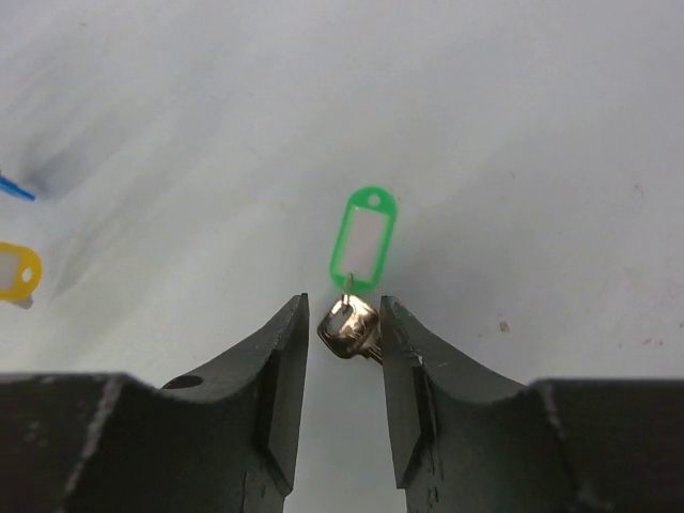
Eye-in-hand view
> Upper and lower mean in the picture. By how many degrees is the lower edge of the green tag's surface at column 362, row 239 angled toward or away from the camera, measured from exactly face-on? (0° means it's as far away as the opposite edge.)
17° toward
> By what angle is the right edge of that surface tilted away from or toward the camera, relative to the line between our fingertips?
3° toward
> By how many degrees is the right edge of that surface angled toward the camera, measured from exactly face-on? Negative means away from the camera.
1
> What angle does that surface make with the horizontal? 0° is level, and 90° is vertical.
1°
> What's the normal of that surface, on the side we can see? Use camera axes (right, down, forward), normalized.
(-0.07, -0.25, -0.97)
